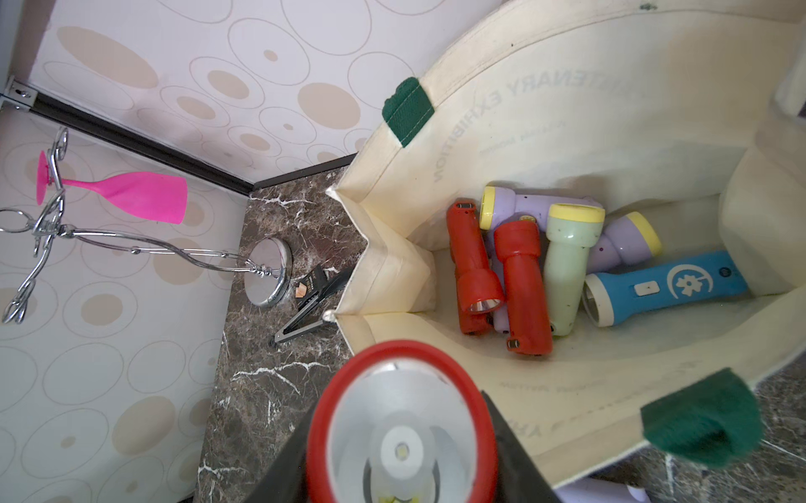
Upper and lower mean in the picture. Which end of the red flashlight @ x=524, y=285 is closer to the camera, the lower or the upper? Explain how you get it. Ends: upper x=514, y=221; lower x=533, y=354
Axis, lower to upper (right, down, forward): (-0.02, -0.96, 0.29)
Result: The lower end
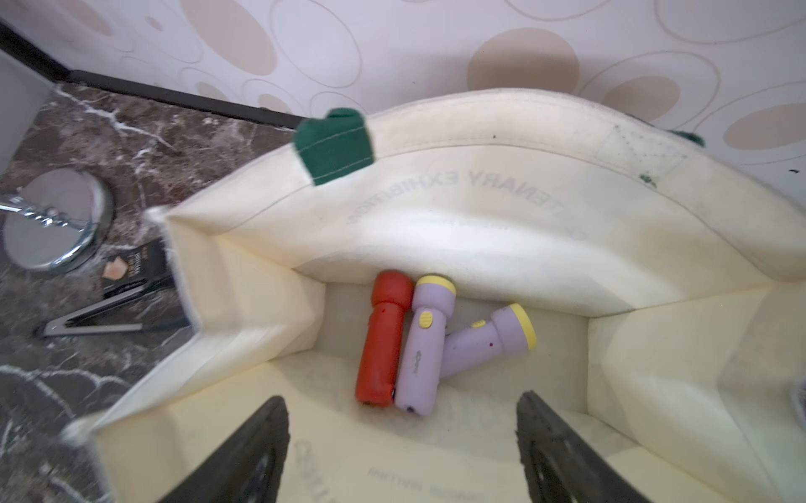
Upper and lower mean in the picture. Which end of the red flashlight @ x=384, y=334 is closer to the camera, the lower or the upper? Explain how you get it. Ends: upper x=394, y=270; lower x=373, y=405
Axis, lower to upper (right, down, forward): (0.13, -0.84, 0.53)
Result: The lower end
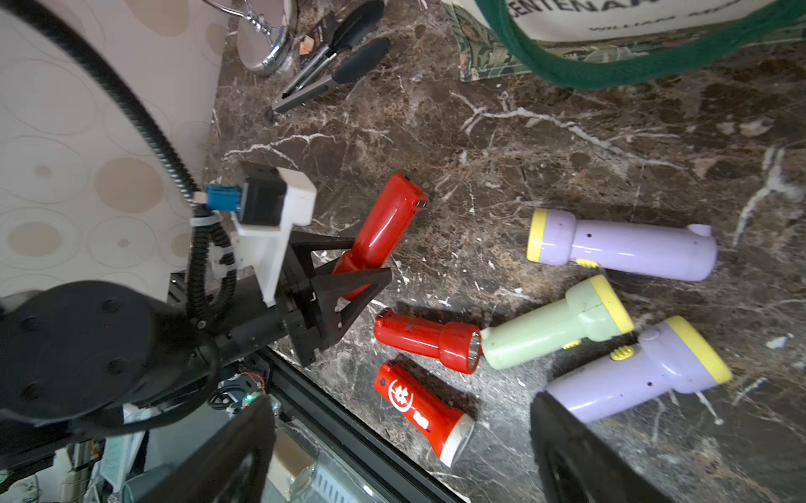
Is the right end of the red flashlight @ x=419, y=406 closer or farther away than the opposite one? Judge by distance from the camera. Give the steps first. Ends: right x=463, y=449; left x=380, y=368
Axis, left to right (right, down, forward): (0.71, 0.36, -0.61)
Result: Closer
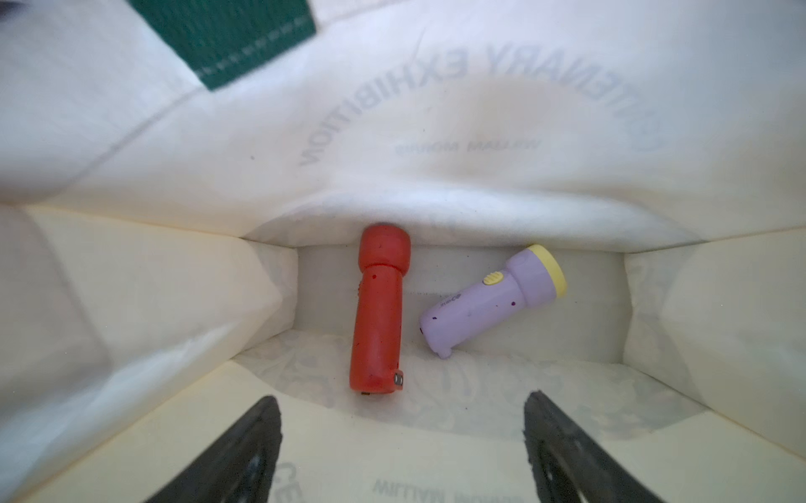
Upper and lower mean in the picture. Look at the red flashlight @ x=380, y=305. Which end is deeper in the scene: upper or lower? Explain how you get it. Ends: lower x=372, y=394; upper x=387, y=224
Axis, upper to lower (right, down, forward): (-0.06, 0.93, -0.36)
Result: The upper end
